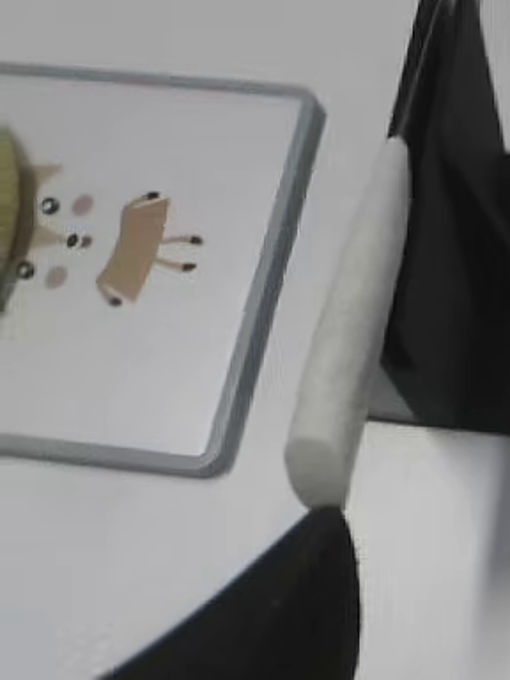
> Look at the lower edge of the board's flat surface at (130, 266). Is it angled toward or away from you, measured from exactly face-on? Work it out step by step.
Normal (right, down, forward): [-0.37, -0.39, -0.84]
Result: toward
